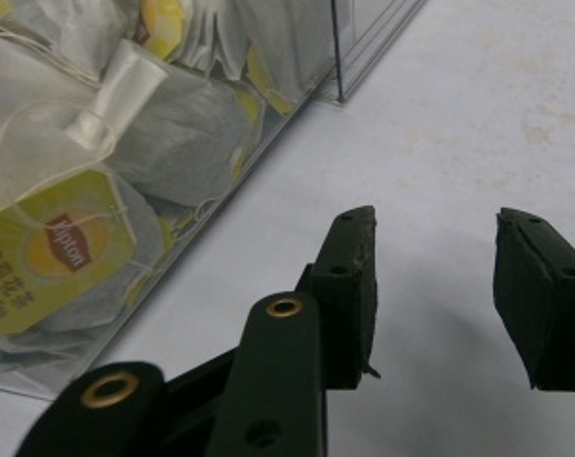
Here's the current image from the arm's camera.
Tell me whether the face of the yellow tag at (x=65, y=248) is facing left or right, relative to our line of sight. Right.
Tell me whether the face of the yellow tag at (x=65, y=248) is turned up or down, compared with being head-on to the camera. Down.
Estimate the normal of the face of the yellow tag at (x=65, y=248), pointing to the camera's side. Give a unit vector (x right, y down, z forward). x=0.80, y=0.36, z=-0.47
